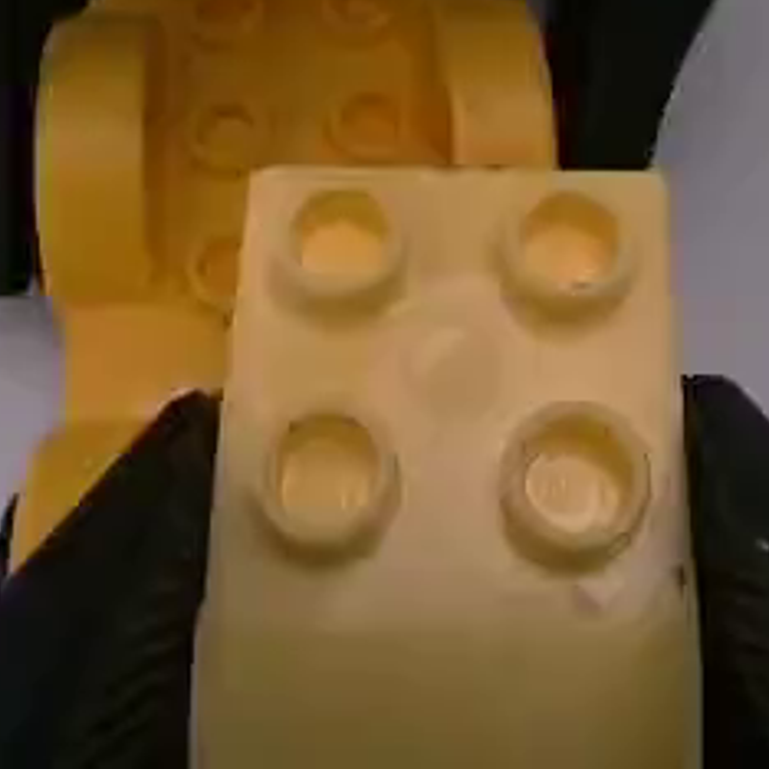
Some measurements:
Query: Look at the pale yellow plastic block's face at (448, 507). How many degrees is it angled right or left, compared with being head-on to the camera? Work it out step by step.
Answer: Normal (right, down, forward): x=-0.09, y=-0.20, z=-0.98
Result: Left by 3 degrees
